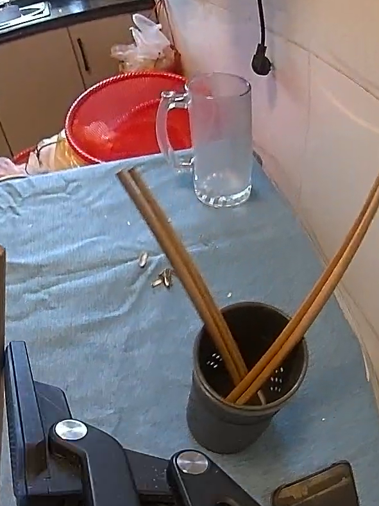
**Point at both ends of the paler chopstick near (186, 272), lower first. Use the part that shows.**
(241, 380) and (122, 170)

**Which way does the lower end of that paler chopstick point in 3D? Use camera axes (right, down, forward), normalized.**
[0.46, 0.76, 0.45]

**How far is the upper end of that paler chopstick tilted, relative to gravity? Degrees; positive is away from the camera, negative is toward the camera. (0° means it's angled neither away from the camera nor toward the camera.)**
13

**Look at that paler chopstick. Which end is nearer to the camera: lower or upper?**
upper

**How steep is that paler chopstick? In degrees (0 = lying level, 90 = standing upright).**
58 degrees

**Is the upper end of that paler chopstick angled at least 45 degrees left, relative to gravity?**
nope

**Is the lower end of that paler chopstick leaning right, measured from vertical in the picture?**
yep

